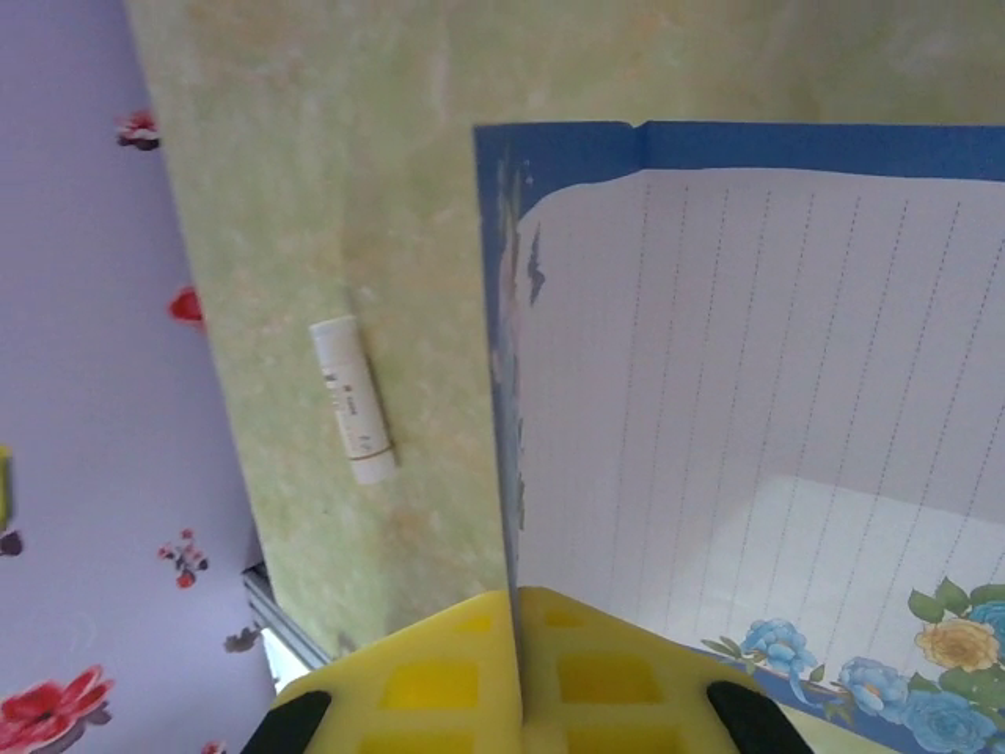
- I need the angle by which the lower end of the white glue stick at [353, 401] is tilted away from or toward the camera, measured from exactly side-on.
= away from the camera by 6°
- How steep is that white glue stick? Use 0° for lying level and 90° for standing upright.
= 1°
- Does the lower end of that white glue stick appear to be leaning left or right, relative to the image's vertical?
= right
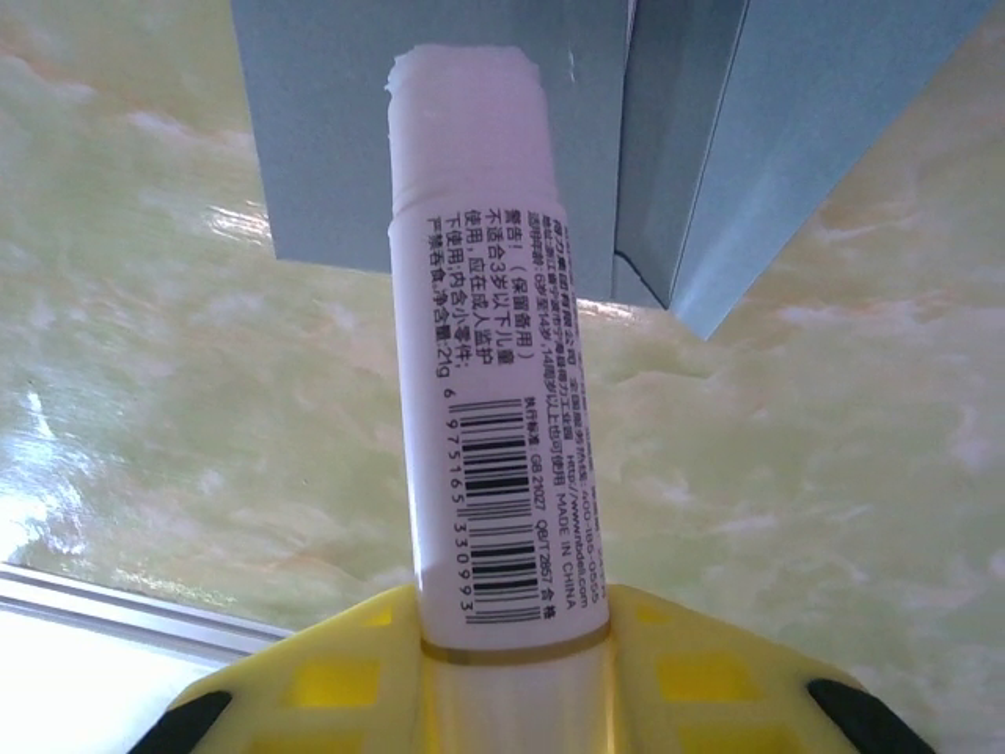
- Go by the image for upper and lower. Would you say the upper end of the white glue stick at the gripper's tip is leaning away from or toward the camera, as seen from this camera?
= away from the camera
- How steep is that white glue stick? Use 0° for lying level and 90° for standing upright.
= 42°
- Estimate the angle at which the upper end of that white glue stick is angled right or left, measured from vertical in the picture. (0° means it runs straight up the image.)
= left by 4°
